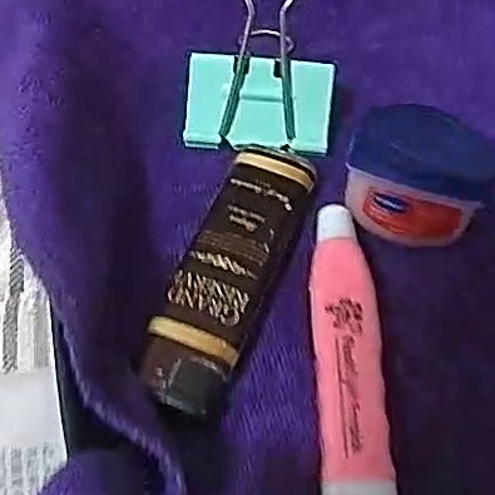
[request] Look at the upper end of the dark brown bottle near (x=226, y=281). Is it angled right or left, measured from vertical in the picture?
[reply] right
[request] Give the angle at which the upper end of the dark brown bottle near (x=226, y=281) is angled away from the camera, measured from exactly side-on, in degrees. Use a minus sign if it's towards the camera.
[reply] 30
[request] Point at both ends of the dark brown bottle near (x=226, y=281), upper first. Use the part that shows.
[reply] (x=285, y=152) and (x=168, y=412)
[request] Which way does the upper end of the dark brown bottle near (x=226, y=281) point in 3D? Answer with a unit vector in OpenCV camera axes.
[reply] [0.35, -0.77, 0.53]
